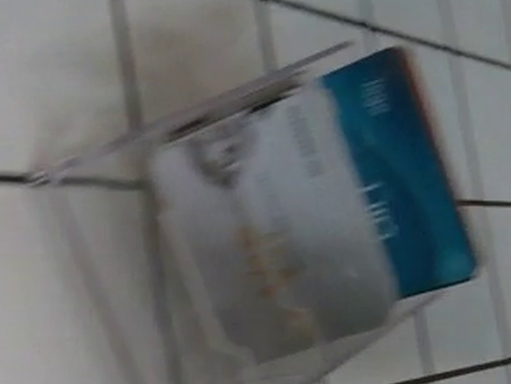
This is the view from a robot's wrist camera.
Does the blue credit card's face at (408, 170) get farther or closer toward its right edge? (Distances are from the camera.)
farther

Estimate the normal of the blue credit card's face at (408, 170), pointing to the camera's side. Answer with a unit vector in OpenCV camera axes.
[0.20, -0.04, -0.98]

